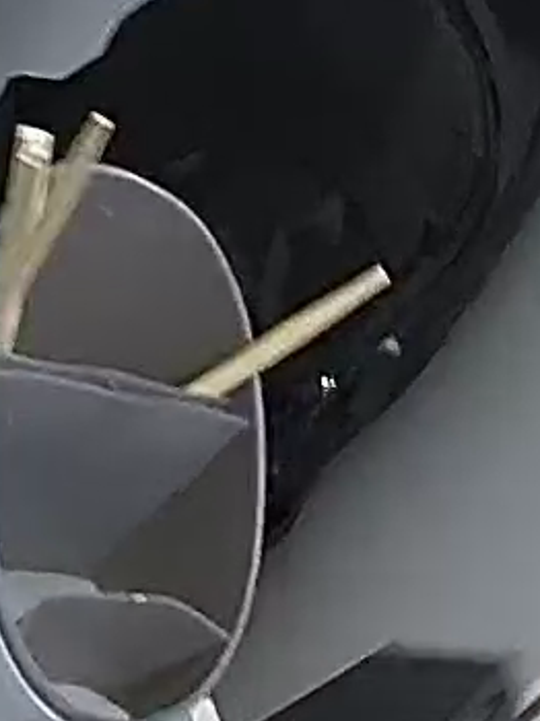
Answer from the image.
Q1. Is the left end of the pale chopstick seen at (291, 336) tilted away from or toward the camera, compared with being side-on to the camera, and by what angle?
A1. 2° toward

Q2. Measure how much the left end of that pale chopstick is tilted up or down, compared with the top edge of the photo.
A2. 33° down

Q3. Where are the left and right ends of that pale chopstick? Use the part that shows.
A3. (192, 399) and (388, 271)

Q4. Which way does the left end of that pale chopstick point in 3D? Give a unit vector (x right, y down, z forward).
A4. x=-0.85, y=0.52, z=-0.01

